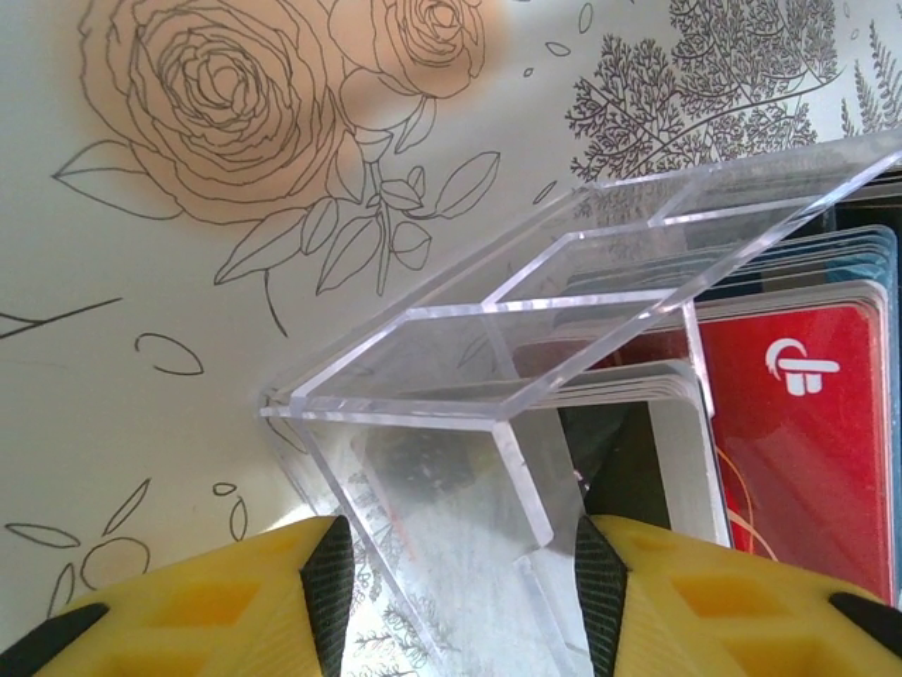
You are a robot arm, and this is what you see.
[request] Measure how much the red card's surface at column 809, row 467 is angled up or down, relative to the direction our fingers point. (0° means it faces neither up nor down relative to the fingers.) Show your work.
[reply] Normal (right, down, forward): x=-0.33, y=0.49, z=-0.81
Fingers: x=0.01, y=-0.43, z=0.90
Result: 5 degrees down
